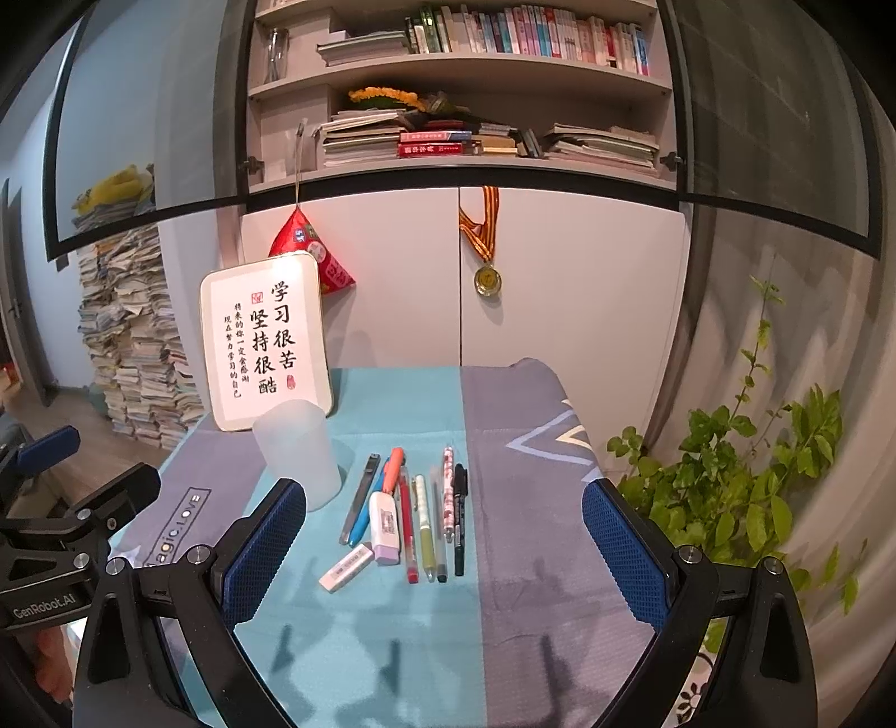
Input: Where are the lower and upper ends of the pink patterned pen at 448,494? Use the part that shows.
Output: 448,542 and 447,446
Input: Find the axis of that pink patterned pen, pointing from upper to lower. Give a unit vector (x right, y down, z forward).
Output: (0.01, 0.46, -0.89)
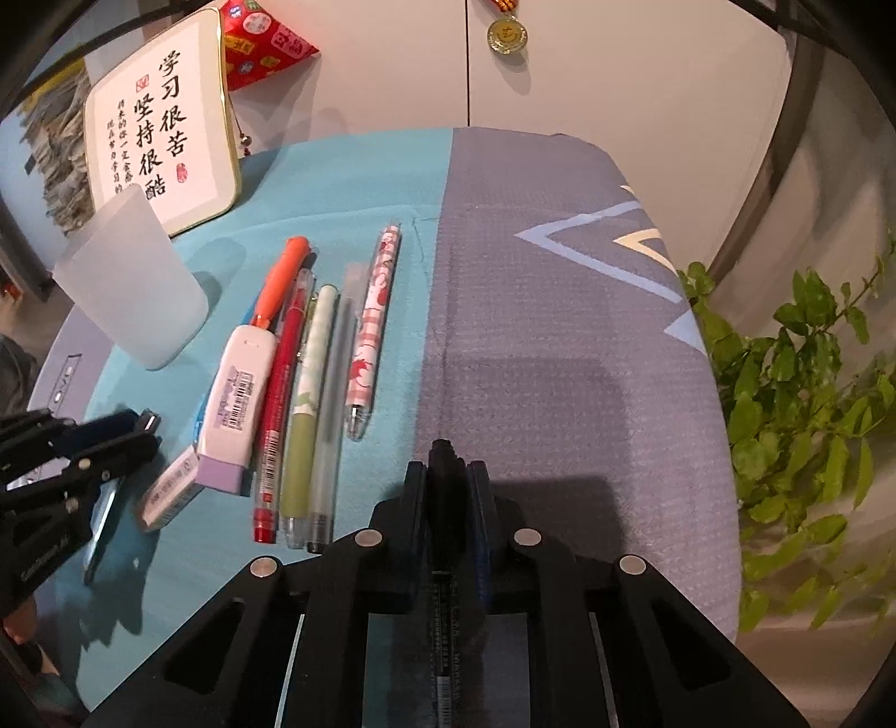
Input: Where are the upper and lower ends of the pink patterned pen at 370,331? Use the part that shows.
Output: 393,224 and 354,440
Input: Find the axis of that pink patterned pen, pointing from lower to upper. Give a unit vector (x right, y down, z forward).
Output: (0.02, -0.85, 0.53)
